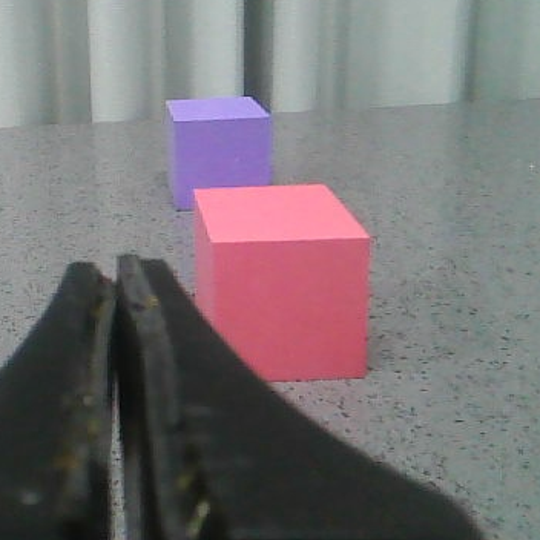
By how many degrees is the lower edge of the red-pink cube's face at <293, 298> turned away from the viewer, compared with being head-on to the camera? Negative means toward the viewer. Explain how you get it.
Normal (right, down, forward): x=0.17, y=0.45, z=-0.88
Result: 29
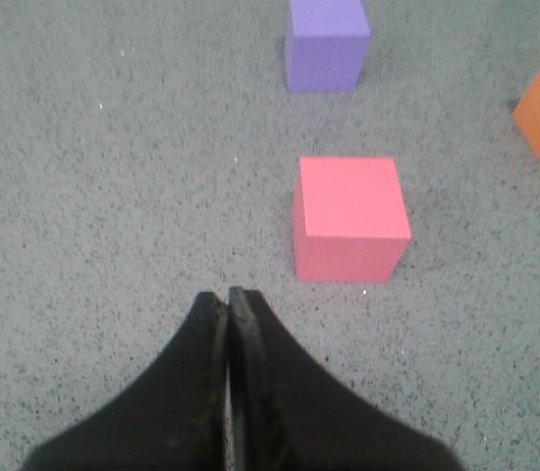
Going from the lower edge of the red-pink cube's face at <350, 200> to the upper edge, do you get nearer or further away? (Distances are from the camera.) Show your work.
Normal (right, down, forward): x=0.05, y=-0.52, z=-0.85
Result: Further away.
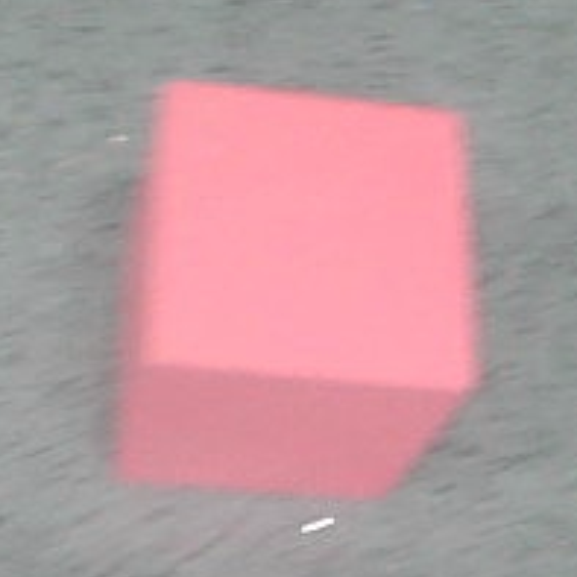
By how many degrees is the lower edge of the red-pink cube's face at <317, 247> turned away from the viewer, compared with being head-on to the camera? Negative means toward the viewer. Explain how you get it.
Normal (right, down, forward): x=0.22, y=-0.45, z=-0.86
Result: -30
